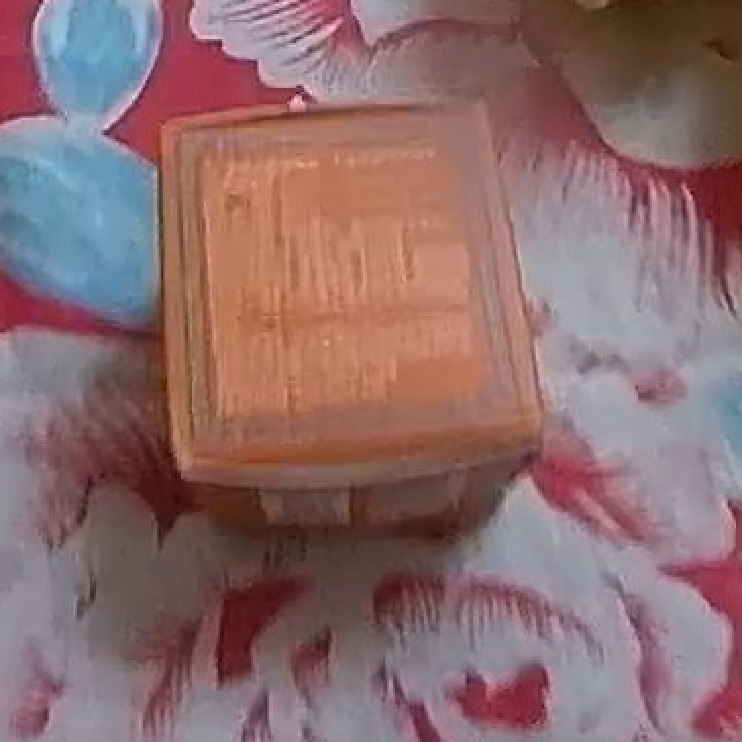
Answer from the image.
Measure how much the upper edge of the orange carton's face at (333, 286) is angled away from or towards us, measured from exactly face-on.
19° away

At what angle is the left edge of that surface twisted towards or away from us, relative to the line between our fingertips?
1° towards

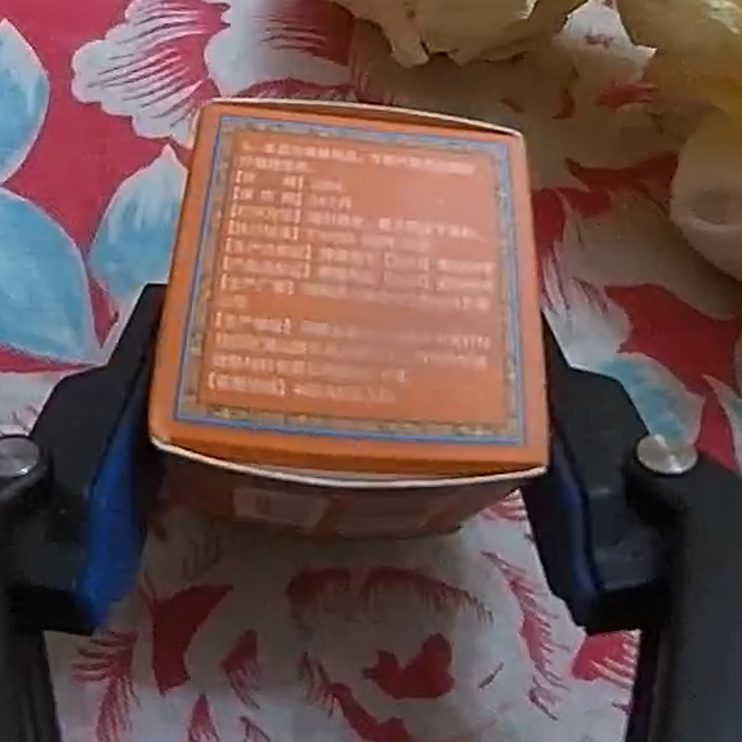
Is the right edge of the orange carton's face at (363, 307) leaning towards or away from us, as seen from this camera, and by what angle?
7° away

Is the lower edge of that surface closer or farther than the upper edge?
closer

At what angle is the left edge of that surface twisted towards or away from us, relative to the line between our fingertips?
5° towards

